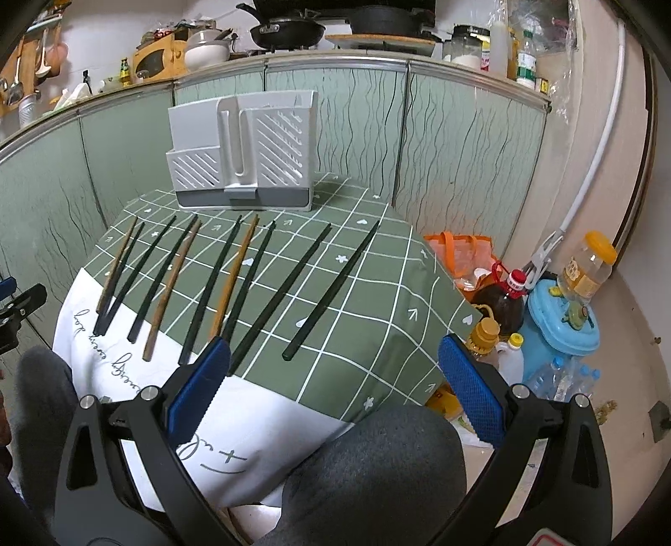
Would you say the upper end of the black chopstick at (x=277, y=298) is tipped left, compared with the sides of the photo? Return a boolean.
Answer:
false
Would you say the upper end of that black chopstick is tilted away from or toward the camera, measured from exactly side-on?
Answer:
away
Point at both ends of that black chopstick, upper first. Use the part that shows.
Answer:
(x=330, y=224) and (x=226, y=373)
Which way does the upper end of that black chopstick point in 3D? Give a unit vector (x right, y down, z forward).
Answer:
(0.34, -0.62, 0.71)
